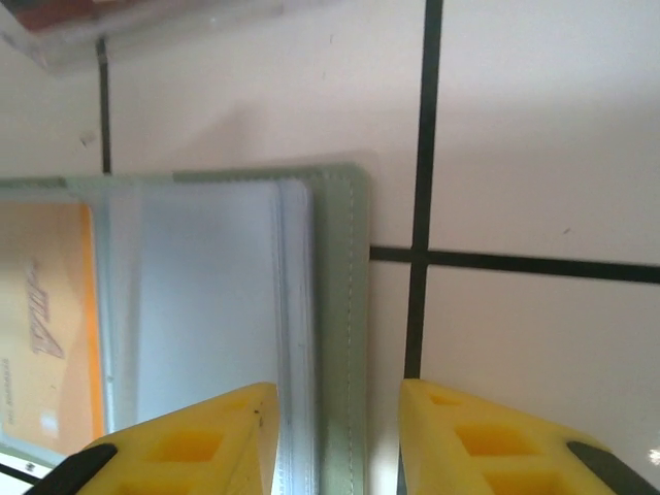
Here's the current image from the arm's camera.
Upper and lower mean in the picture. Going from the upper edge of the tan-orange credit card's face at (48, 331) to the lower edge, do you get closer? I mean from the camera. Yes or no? No
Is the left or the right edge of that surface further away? Left
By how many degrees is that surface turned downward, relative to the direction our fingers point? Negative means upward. -21
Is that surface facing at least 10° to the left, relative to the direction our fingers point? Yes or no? Yes
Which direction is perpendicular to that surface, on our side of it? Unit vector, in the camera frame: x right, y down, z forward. (-0.38, 0.09, -0.92)
